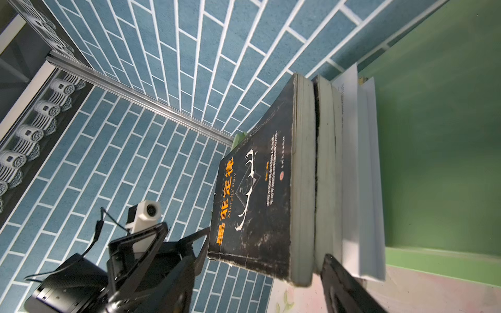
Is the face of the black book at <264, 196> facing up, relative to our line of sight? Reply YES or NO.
YES

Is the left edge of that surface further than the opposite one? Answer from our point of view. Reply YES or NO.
YES

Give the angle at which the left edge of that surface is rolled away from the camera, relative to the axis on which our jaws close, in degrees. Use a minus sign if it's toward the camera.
63

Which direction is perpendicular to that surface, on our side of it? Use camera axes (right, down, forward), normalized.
x=-0.90, y=-0.29, z=-0.33

